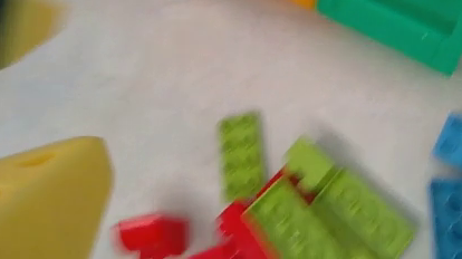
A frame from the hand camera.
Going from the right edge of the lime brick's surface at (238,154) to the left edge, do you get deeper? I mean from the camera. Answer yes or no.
Yes.

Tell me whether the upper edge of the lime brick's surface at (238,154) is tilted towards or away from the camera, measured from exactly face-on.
Away from the camera.

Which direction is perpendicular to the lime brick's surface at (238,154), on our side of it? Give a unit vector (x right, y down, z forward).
x=-0.39, y=-0.31, z=-0.87

